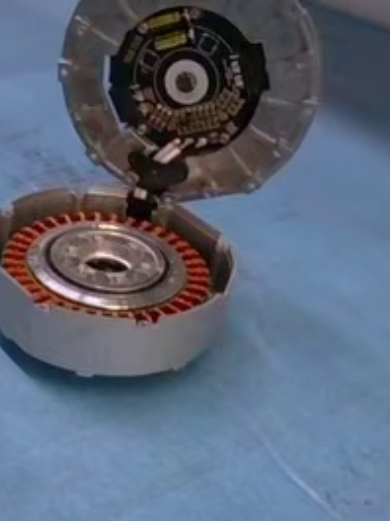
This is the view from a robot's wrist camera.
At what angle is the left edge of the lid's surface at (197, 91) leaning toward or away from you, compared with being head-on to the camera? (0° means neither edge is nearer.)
Toward me by 1°.
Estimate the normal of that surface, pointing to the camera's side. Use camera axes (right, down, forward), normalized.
[0.01, 0.30, -0.95]
